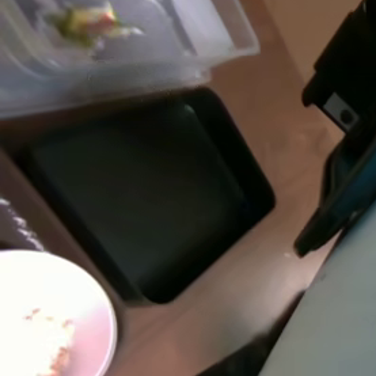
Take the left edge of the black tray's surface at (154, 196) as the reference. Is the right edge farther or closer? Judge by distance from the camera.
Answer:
farther
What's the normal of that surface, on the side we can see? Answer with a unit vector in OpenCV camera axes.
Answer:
(0.68, -0.33, -0.65)
